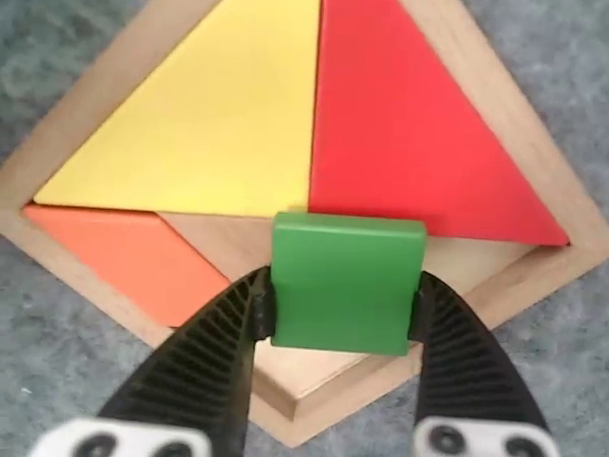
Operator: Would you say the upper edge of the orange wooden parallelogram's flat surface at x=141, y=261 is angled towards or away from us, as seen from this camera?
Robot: Towards.
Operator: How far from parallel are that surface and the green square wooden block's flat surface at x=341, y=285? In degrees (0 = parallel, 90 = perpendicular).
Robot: 4 degrees.
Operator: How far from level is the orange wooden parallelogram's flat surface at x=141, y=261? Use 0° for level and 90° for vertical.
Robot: 1 degree.
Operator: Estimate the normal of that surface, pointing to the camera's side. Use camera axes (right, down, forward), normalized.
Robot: [-0.01, 0.45, -0.89]
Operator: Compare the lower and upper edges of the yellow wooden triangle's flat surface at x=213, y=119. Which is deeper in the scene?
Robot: Lower.
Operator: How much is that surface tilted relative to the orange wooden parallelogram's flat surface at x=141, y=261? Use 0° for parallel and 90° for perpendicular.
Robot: 2 degrees.
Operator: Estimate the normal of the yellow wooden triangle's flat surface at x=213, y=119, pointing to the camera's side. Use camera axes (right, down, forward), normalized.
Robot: [-0.04, 0.48, -0.88]
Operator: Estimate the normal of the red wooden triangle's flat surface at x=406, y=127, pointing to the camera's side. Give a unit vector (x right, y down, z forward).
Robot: [-0.08, 0.48, -0.87]
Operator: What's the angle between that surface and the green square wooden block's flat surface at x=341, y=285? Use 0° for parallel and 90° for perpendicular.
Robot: 3 degrees.
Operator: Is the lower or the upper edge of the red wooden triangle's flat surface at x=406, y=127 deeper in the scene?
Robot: Lower.
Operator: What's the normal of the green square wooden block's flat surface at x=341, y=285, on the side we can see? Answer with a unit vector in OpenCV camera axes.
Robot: [-0.07, 0.43, -0.90]
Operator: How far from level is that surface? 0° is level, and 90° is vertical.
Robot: 3 degrees.
